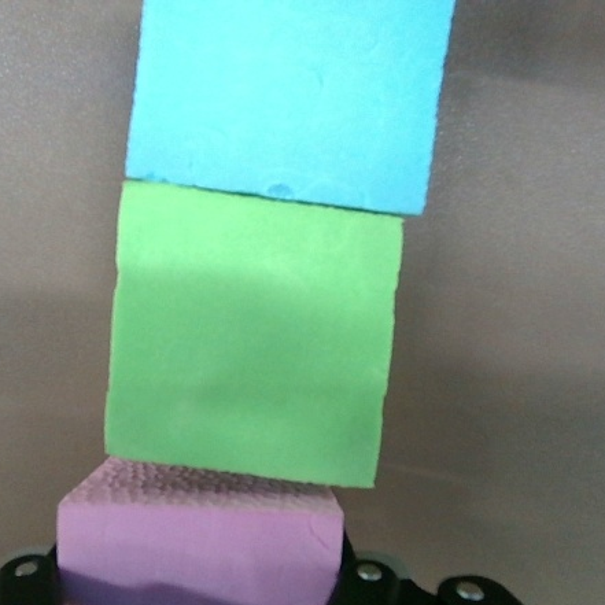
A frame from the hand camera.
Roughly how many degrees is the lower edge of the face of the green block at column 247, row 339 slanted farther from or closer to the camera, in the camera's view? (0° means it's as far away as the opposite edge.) farther from the camera by 4°
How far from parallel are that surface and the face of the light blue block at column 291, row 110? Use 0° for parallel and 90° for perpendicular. 5°
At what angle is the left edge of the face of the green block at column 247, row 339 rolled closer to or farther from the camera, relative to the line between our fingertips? closer to the camera by 1°
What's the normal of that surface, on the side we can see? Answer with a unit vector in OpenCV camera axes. (0.12, -0.01, -0.99)
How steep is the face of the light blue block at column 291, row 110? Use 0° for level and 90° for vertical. 2°
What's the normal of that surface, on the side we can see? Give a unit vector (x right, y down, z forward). (0.10, 0.08, -0.99)
